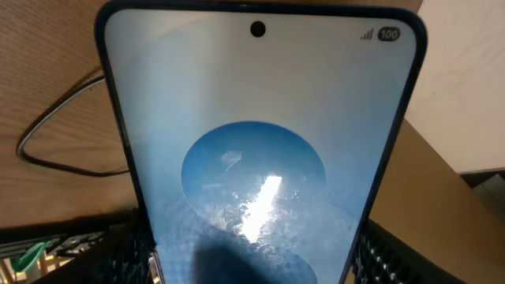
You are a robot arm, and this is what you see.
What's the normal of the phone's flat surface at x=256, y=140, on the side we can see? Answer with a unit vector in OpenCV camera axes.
(-0.05, 0.44, -0.89)

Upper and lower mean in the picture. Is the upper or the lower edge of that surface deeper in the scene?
The lower edge

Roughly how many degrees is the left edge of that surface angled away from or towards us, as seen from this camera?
Away from us by 2 degrees

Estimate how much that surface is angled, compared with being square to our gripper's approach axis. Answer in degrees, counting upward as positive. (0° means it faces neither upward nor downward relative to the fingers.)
0

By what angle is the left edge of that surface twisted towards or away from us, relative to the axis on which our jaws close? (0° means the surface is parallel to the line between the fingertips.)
Away from us by 2 degrees

